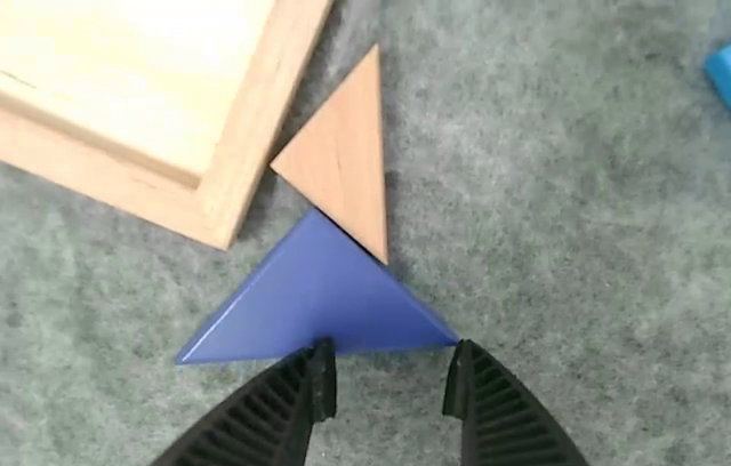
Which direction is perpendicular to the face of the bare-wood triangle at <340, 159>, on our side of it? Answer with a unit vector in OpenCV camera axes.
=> [0.14, 0.08, -0.99]
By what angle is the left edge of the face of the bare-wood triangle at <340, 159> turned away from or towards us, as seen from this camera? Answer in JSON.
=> {"direction": "towards", "degrees": 6}
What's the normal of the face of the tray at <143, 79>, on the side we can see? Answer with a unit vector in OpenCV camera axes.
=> [0.11, 0.10, -0.99]
